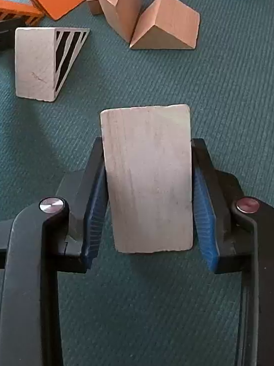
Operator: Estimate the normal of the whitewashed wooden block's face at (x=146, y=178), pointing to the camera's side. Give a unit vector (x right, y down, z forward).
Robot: (-0.11, 0.41, -0.91)
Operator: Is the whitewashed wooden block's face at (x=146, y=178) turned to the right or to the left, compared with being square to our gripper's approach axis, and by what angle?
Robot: Left by 5 degrees
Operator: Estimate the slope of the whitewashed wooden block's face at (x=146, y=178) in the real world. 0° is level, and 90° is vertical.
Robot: 44 degrees
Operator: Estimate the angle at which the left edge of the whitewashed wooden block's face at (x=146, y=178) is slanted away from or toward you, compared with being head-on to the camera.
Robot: Away by 5 degrees
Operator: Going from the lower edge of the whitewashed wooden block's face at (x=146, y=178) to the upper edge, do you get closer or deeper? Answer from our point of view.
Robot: Closer
